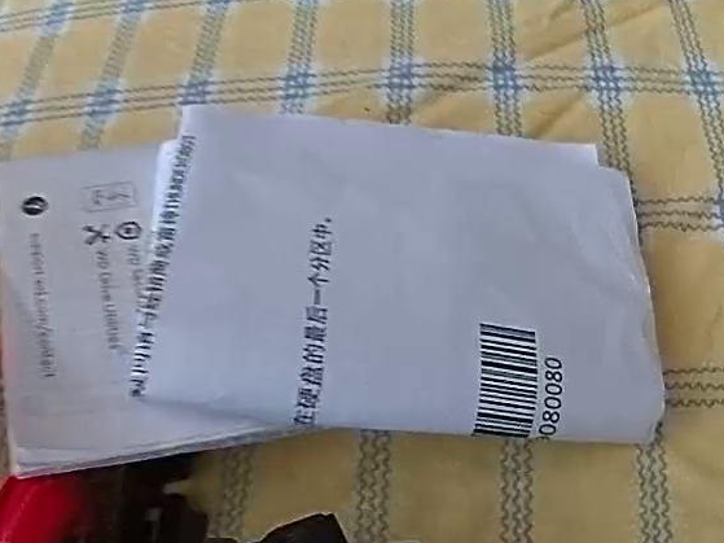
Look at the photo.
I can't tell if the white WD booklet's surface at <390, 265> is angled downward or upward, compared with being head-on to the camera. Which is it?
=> upward
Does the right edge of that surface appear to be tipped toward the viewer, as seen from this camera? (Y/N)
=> N
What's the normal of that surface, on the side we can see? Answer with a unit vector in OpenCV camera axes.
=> x=0.19, y=-0.59, z=-0.78
